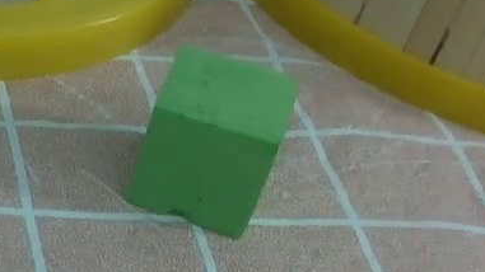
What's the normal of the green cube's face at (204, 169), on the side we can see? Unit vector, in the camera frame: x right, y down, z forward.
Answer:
(-0.13, 0.51, -0.85)
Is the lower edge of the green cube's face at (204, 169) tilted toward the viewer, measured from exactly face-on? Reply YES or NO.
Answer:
NO
